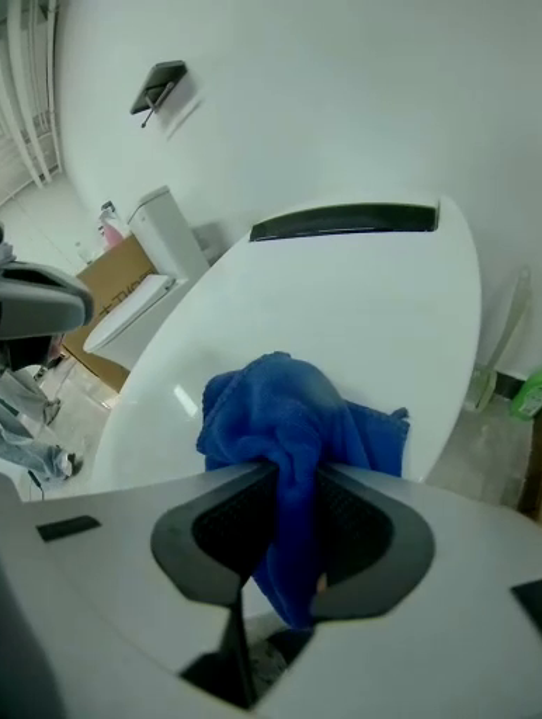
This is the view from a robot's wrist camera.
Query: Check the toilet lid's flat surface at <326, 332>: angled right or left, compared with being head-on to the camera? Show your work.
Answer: Normal (right, down, forward): (-0.46, -0.52, -0.72)
Result: Left
